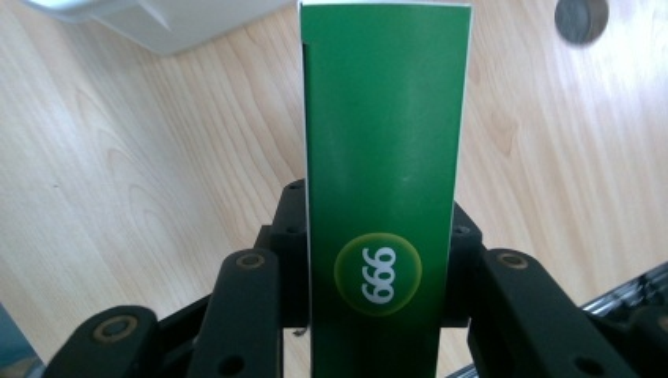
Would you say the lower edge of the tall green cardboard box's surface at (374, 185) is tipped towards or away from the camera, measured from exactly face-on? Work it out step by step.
Normal (right, down, forward): [0.00, 0.26, -0.96]
Result: away
